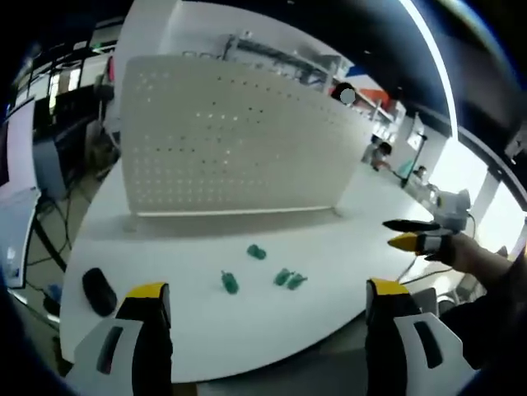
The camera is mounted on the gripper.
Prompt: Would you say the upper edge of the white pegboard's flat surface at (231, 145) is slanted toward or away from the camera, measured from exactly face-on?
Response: Toward the camera

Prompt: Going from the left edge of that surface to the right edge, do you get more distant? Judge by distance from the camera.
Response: Yes

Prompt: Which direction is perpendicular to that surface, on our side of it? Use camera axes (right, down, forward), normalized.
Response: (0.37, 0.59, -0.72)

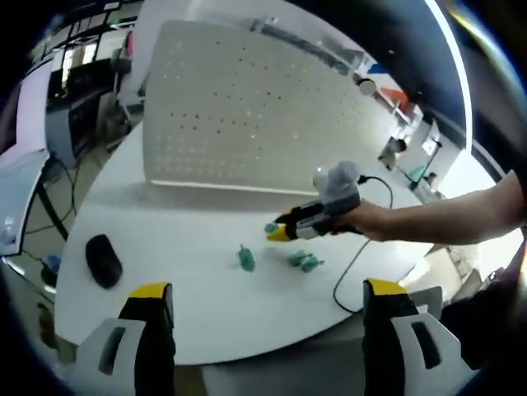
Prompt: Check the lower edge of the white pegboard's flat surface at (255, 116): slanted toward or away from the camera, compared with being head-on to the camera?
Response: Away from the camera

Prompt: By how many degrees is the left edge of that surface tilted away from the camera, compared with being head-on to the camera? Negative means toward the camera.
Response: -14

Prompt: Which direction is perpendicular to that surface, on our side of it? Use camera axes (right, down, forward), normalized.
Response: (0.27, 0.68, -0.68)

